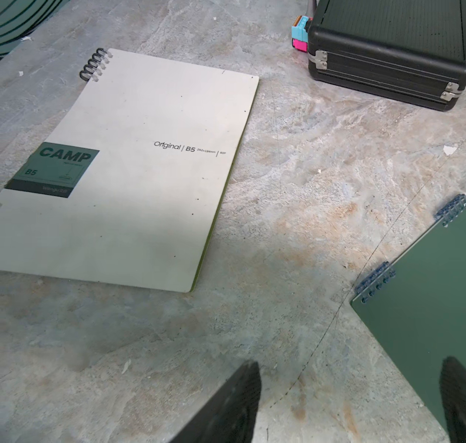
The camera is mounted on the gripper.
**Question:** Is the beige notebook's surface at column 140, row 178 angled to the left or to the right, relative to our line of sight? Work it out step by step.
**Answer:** Normal (right, down, forward): [-0.27, -0.42, -0.87]
Result: to the left

